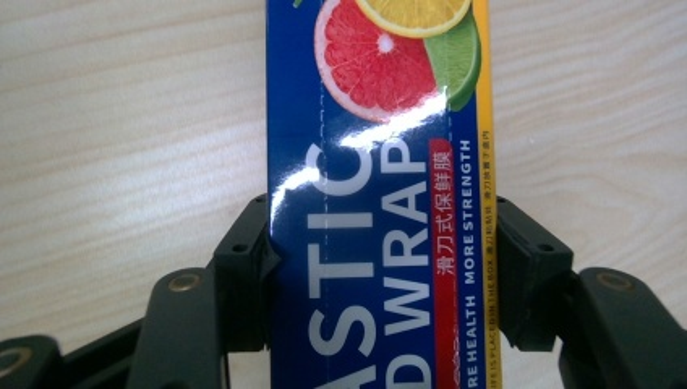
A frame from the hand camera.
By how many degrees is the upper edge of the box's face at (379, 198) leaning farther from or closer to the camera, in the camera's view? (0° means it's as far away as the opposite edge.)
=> Farther by 3°.
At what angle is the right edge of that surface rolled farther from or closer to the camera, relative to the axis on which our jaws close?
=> Farther by 3°.
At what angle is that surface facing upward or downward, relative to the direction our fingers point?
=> Up by 21°.
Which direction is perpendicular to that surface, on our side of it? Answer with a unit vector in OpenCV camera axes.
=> x=0.05, y=-0.05, z=-1.00
